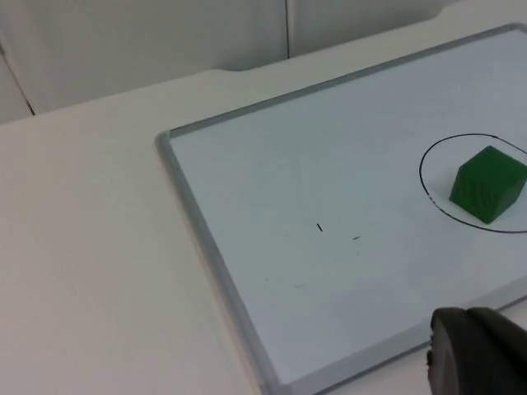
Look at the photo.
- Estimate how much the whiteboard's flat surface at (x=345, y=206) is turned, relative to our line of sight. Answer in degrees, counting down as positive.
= -43
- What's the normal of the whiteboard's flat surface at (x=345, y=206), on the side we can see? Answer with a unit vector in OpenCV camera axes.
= [-0.07, -0.70, -0.71]
